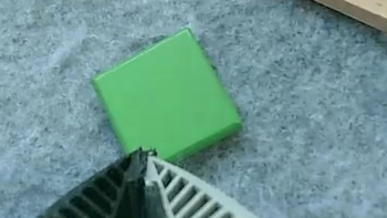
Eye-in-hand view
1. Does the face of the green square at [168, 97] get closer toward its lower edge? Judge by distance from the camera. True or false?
true
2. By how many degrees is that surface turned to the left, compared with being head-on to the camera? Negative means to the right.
10
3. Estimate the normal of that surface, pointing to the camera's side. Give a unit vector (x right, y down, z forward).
(-0.11, -0.24, -0.96)
